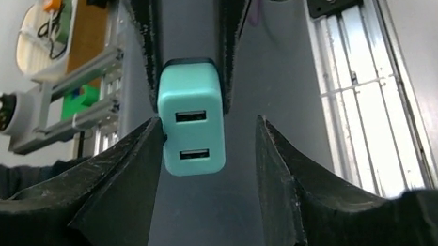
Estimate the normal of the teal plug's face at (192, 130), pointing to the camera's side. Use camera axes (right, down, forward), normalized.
x=0.07, y=0.46, z=-0.89
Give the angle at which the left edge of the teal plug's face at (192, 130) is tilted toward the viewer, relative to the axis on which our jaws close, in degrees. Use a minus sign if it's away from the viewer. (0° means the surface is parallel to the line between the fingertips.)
5
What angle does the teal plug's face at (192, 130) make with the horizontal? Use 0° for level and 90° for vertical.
60°
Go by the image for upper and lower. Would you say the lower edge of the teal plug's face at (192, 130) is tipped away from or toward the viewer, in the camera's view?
away
